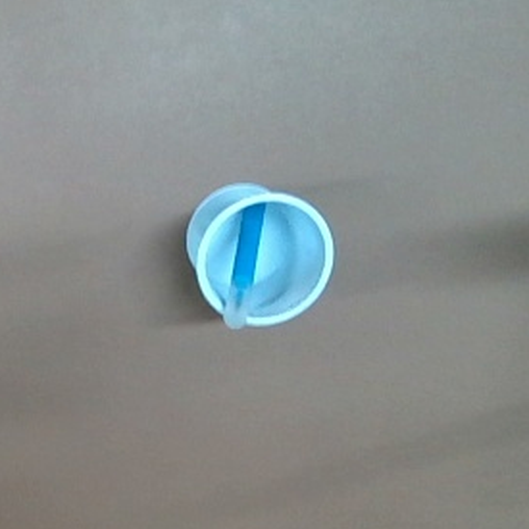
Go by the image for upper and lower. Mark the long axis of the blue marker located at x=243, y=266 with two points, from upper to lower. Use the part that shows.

x=256, y=203 and x=231, y=327

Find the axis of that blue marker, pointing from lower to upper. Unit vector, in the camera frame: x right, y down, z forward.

x=0.10, y=-0.71, z=0.69

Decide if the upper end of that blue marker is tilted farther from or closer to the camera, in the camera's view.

Farther.

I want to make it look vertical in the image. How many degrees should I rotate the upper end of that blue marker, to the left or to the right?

Turn it 11 degrees left.

